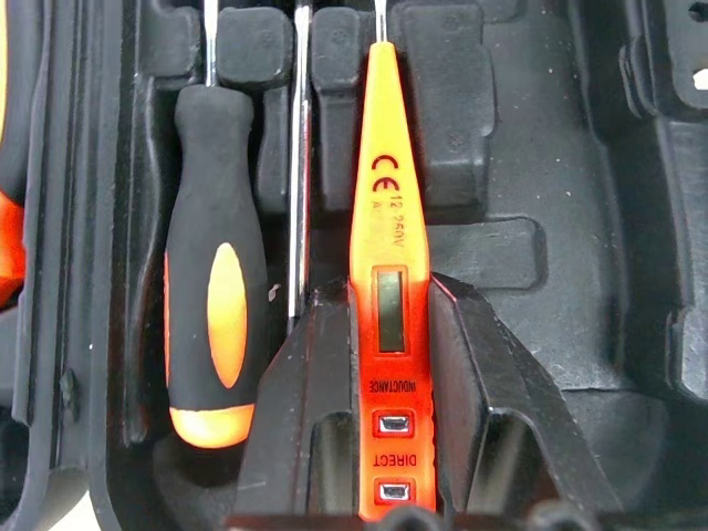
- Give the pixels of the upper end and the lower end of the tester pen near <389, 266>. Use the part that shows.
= <379, 13> and <398, 520>
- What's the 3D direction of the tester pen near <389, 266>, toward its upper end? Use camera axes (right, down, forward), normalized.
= [-0.03, -0.99, 0.12]
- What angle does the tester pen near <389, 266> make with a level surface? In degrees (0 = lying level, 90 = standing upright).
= 1°
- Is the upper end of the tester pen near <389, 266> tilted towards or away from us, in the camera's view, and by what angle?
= 9° away
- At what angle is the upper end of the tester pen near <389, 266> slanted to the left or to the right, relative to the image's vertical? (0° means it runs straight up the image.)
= 2° left
